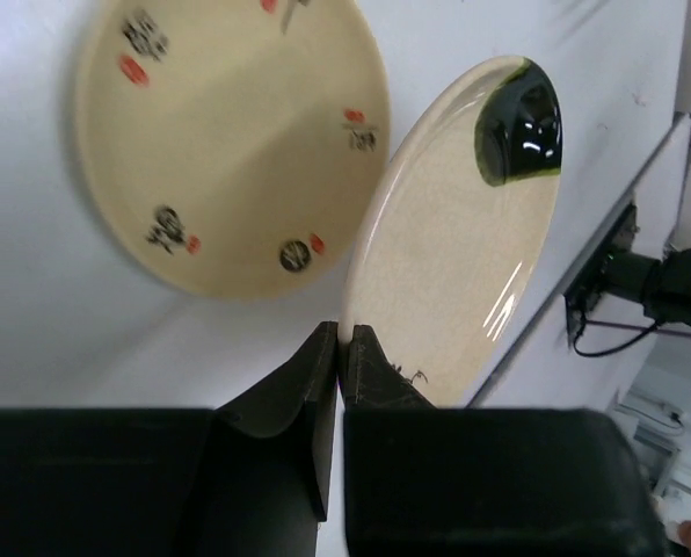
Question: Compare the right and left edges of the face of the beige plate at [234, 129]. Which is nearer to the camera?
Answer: Left

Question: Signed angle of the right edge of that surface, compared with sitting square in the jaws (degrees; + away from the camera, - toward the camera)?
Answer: 43

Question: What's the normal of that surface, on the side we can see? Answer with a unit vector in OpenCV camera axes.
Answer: (0.65, 0.29, -0.70)

